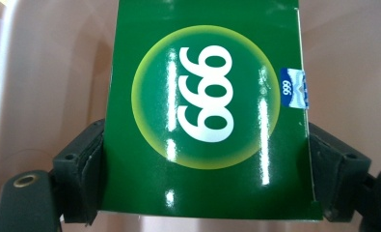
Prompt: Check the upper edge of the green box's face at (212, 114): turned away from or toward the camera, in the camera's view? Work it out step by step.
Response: Normal (right, down, forward): (0.04, -0.16, -0.99)
Result: Away from the camera.

